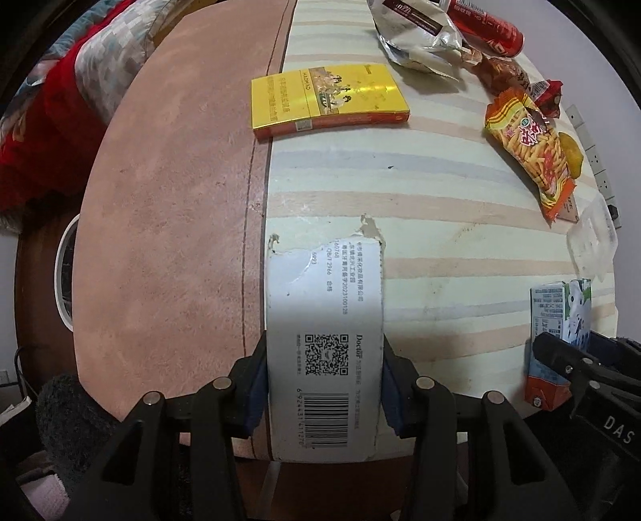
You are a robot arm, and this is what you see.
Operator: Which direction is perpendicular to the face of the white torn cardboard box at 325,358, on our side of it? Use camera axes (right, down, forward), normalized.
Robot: (-0.03, -0.16, -0.99)
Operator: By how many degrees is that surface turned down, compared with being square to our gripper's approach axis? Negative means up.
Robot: -22
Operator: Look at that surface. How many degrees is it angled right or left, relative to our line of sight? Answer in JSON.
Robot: {"direction": "none", "degrees": 0}
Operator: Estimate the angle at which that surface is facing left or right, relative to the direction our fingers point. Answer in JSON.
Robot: {"direction": "left", "degrees": 2}
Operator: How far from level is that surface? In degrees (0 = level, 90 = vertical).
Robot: 1°.
